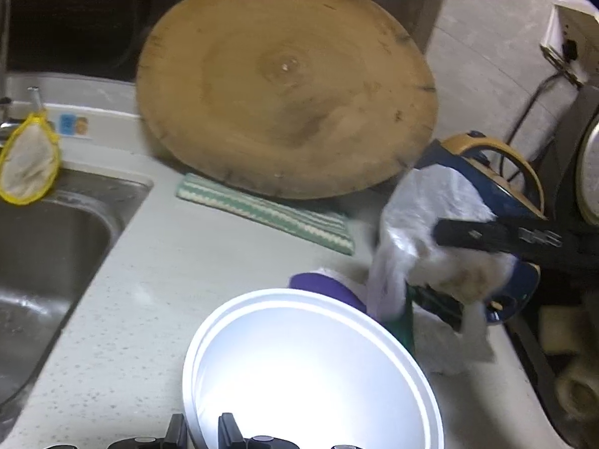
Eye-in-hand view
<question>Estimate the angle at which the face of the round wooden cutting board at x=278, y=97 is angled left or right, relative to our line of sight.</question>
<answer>0°.</answer>
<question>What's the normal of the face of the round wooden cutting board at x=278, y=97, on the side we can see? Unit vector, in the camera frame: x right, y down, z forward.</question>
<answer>[0.05, 0.16, -0.99]</answer>
